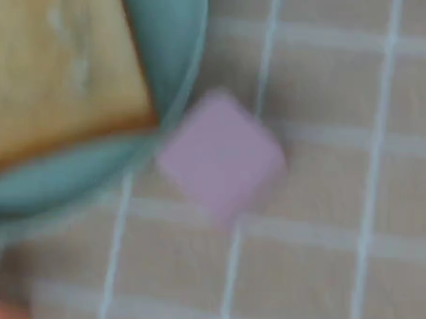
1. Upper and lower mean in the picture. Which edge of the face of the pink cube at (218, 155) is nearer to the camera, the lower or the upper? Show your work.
Normal (right, down, forward): x=-0.11, y=-0.27, z=-0.96
Result: lower
